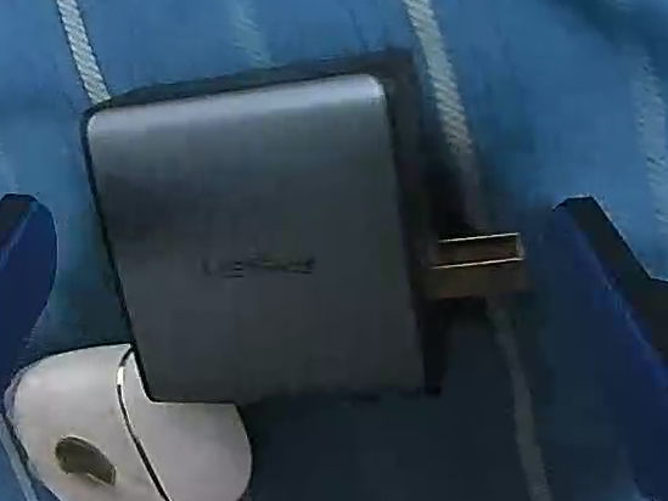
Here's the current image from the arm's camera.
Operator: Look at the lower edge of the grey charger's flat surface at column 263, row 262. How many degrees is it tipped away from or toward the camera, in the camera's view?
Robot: 22 degrees away
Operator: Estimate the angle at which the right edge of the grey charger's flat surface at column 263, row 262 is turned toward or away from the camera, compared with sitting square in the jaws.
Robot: 22 degrees toward
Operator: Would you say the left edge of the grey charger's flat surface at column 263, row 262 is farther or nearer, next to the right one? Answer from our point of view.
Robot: Farther
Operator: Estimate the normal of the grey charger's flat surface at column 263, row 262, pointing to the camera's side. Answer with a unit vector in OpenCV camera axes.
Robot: [-0.31, 0.34, -0.89]
